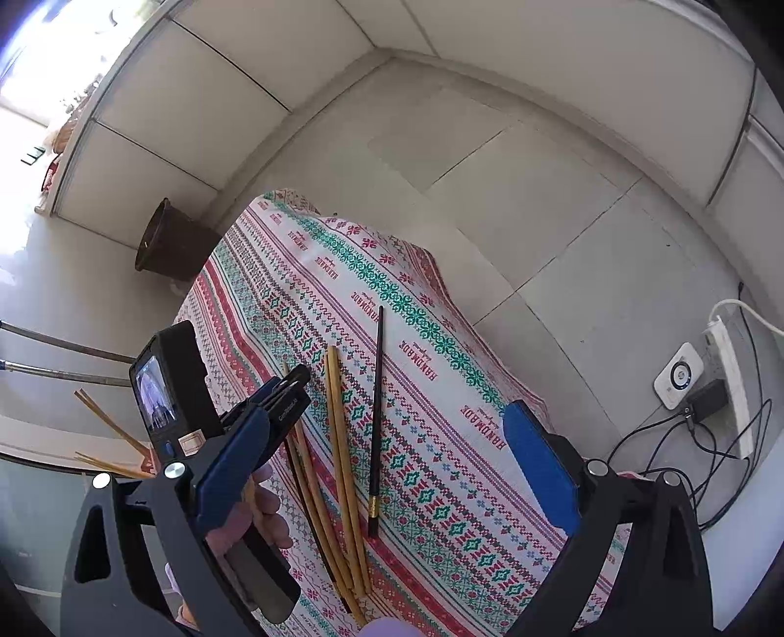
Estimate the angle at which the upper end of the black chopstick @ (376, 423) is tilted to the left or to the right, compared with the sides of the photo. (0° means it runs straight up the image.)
right by 2°
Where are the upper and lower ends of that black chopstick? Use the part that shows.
(381, 306) and (372, 538)
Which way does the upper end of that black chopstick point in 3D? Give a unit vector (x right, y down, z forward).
x=0.03, y=-0.96, z=0.27
